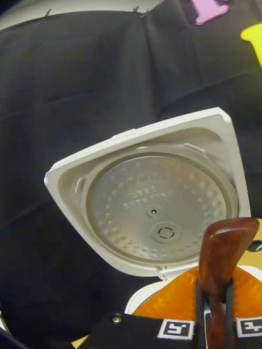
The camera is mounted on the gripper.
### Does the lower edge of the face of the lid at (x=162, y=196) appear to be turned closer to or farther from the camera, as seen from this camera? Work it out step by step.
Normal (right, down, forward): x=-0.19, y=0.35, z=-0.92
Result: farther from the camera

